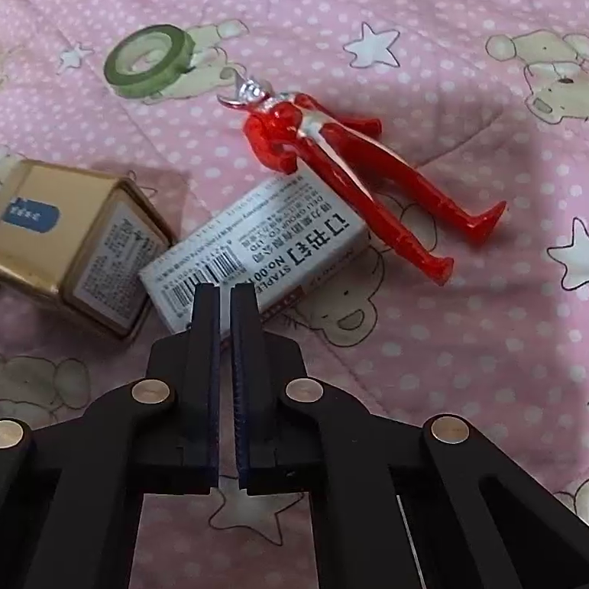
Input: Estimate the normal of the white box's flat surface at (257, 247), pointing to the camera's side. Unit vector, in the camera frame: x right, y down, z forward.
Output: [-0.12, -0.30, -0.95]
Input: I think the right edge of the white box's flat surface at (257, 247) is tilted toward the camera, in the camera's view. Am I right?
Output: yes
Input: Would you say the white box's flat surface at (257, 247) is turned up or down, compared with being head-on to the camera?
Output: up
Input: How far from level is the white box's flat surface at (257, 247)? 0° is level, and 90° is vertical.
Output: 5 deg
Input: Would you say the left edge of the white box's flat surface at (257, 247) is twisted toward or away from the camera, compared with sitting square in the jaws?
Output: away
